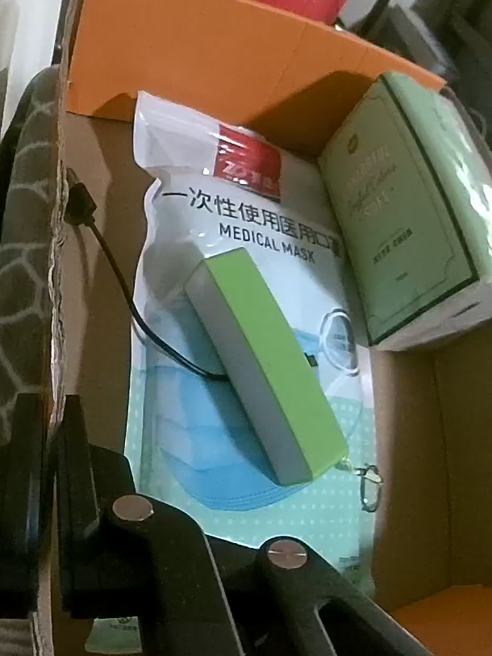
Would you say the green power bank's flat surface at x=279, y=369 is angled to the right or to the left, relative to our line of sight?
right
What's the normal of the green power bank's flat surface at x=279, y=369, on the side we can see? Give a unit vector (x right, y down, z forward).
[0.43, -0.33, -0.84]
